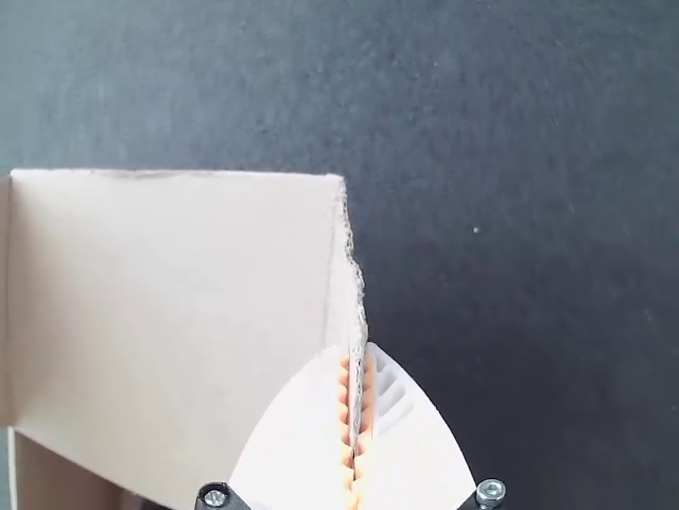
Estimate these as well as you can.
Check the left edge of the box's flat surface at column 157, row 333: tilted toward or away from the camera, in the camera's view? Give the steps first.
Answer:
Normal (right, down, forward): x=-0.32, y=-0.04, z=-0.95
Result: away from the camera
